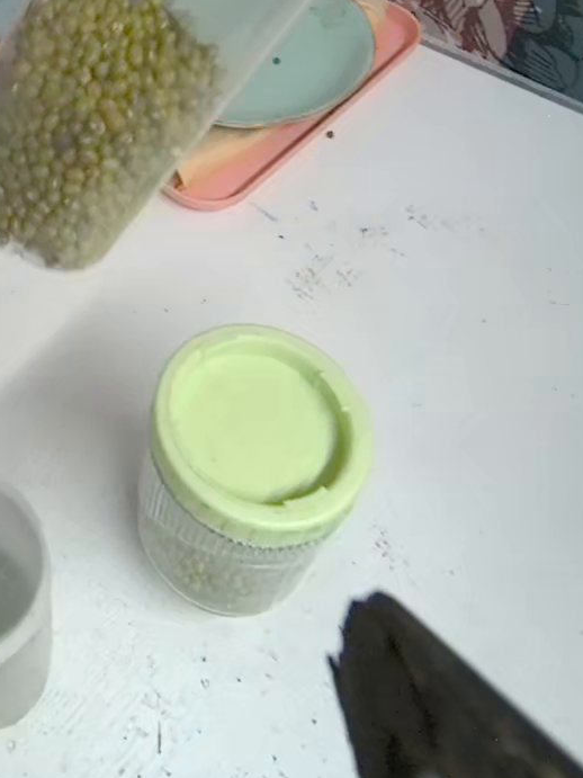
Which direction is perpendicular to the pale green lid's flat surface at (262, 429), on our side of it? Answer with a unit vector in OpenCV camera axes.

x=0.21, y=-0.50, z=-0.84

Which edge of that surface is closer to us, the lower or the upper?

Lower.

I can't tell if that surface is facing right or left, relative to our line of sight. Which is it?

Right.

